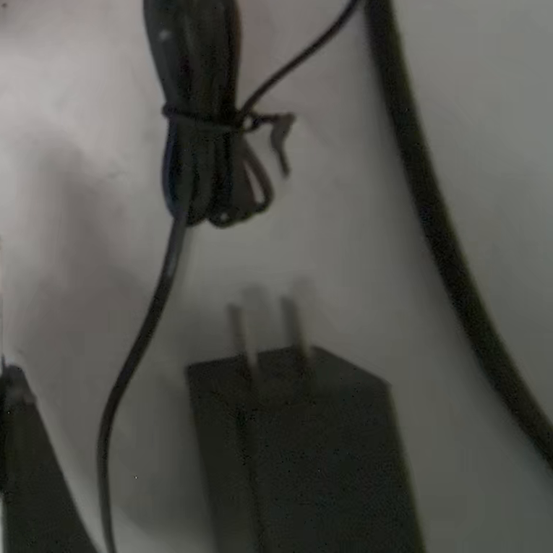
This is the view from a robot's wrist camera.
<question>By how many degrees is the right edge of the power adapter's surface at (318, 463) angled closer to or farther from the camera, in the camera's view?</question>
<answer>farther by 31°</answer>
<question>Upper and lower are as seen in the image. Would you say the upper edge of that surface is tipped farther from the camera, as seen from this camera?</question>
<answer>no</answer>
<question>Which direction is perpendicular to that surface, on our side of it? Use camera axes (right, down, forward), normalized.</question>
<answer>[0.47, 0.13, -0.87]</answer>
